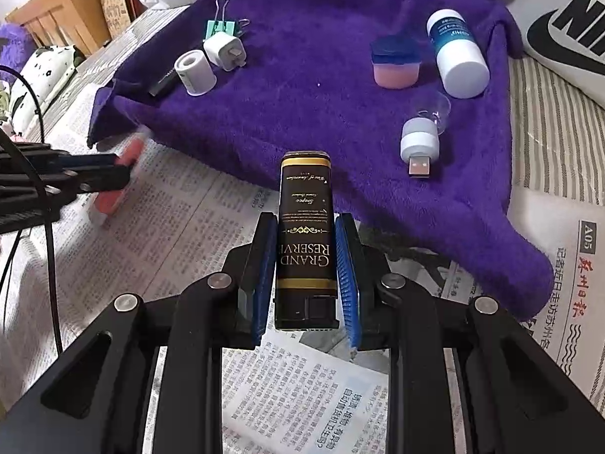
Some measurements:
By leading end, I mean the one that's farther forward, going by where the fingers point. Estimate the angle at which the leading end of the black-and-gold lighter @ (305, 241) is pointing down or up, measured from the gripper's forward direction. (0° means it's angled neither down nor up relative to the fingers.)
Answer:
up by 36°
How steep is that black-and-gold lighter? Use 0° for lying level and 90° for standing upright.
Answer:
3°
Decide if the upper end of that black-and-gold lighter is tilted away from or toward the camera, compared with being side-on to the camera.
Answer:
away
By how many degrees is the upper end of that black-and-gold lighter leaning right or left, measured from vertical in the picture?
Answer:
0°
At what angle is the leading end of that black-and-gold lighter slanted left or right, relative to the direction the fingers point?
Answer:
0°
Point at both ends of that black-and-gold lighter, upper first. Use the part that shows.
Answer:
(305, 151) and (304, 330)
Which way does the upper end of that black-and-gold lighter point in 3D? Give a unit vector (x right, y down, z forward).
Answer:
[0.01, -0.91, 0.41]
